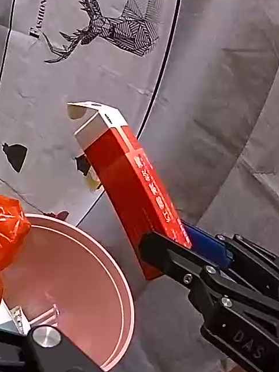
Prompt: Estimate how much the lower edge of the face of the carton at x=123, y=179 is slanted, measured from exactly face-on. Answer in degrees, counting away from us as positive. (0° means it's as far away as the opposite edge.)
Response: 8

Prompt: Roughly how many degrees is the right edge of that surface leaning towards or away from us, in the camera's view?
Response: Towards by 19 degrees.

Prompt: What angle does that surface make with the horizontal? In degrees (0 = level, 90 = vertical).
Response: 83 degrees.

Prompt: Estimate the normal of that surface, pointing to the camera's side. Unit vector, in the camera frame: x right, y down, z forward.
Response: (-0.28, 0.14, -0.95)

